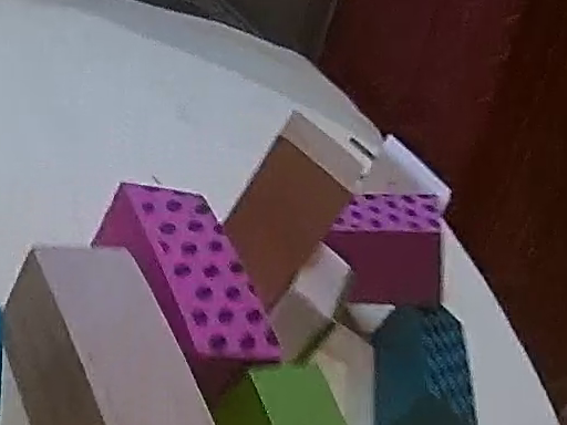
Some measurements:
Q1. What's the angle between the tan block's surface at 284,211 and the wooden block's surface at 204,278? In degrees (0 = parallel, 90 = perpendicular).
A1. 87°.

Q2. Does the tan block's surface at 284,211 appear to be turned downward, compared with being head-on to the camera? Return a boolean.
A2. True

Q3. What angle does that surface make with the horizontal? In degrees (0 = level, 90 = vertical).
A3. 88°.

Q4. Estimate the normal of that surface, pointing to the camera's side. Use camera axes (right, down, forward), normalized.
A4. [-0.19, 0.33, -0.92]

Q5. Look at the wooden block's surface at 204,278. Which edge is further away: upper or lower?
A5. Upper.

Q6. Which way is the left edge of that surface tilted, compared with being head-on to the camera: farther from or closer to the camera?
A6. Closer.

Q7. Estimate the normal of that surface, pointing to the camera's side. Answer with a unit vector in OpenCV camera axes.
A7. [0.54, -0.72, -0.44]

